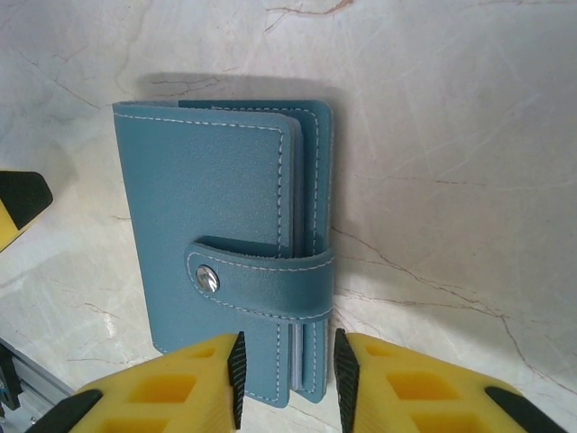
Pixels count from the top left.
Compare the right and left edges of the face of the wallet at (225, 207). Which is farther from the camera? The left edge
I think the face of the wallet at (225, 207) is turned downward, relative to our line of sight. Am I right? Yes
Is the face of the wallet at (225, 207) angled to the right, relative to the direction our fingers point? No
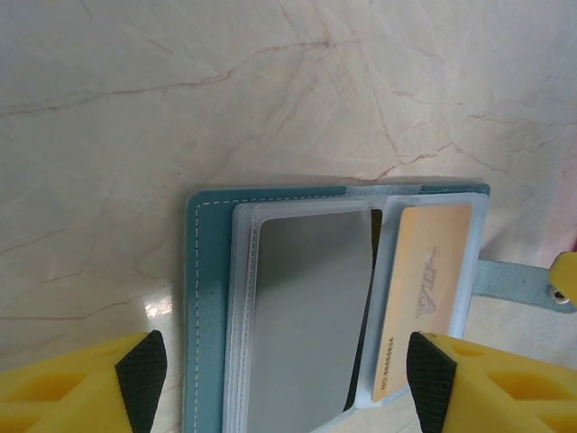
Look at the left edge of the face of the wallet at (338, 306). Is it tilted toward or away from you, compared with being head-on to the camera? Toward me
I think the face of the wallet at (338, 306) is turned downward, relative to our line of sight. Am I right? Yes
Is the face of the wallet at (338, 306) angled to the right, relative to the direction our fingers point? Yes
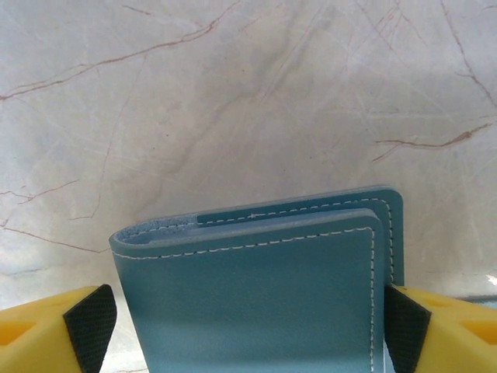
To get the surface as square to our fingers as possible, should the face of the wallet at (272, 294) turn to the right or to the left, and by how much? 0 degrees
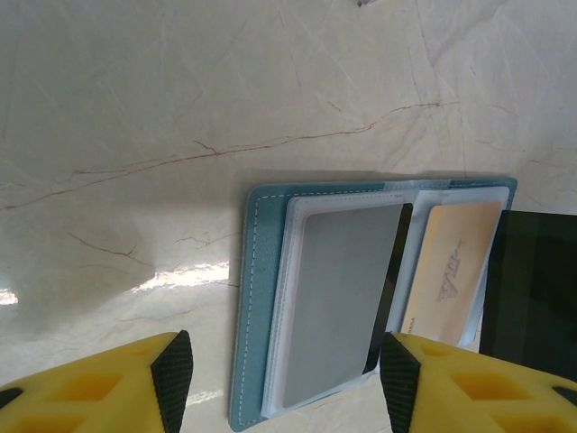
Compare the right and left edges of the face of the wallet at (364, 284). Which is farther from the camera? The right edge
